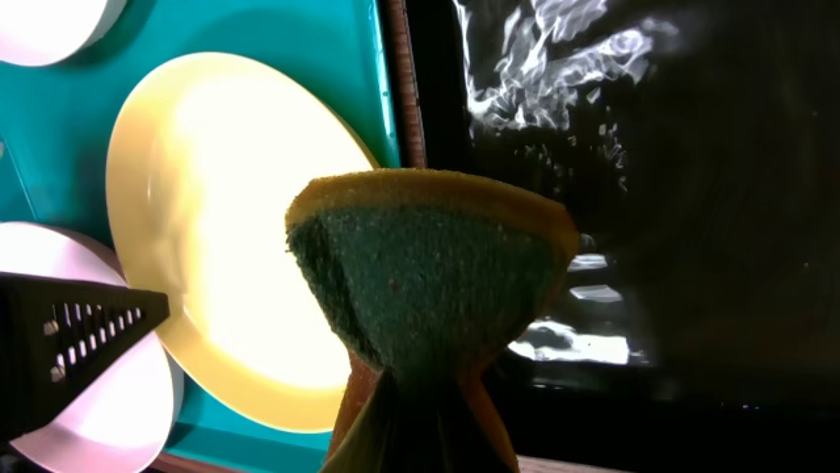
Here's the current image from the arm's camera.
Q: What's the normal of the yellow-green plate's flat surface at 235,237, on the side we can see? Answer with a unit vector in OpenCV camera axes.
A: x=-0.32, y=0.30, z=-0.90
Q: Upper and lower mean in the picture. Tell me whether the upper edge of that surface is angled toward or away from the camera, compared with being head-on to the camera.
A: Toward the camera
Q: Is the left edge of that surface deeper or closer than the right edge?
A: Deeper
